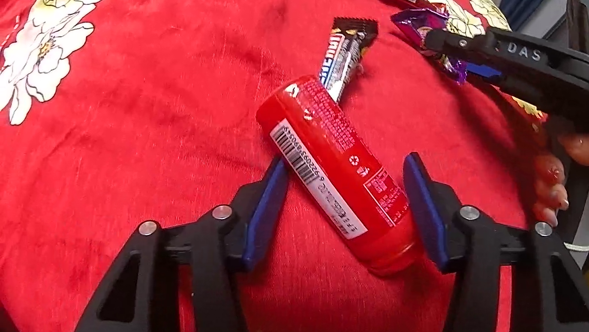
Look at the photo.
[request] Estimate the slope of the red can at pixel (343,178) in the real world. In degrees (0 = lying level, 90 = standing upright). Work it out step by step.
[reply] Ends: lower (405,267); upper (285,85)
Axis, upper to lower (right, down, forward): x=0.52, y=0.85, z=-0.05
Up: x=0.21, y=-0.35, z=-0.91
Result: 8°.
